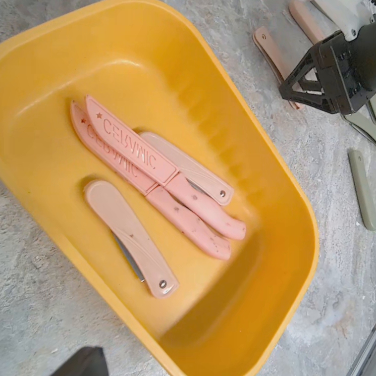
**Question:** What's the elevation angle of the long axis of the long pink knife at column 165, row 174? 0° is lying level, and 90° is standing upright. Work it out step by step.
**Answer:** Ends: left column 81, row 102; right column 242, row 240
Axis, right to left (right, down, forward): [-0.73, -0.60, -0.33]
Up: [0.43, -0.17, -0.89]
Result: 4°

